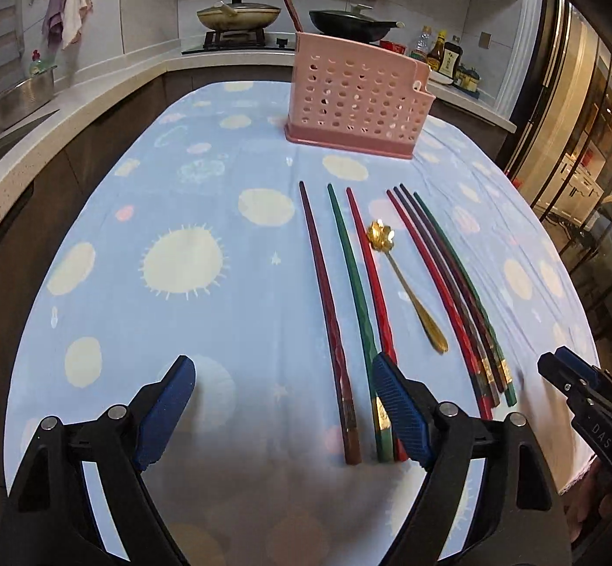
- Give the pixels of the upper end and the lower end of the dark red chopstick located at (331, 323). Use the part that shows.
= (300, 181) and (354, 464)
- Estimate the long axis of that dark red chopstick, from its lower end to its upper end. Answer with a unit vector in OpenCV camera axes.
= [-0.14, -0.83, 0.54]
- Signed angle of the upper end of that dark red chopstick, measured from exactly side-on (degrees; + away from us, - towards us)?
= 32
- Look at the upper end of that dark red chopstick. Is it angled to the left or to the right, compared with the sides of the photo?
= To the left
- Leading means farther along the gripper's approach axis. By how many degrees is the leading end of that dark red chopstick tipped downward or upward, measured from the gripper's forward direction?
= 41 degrees upward
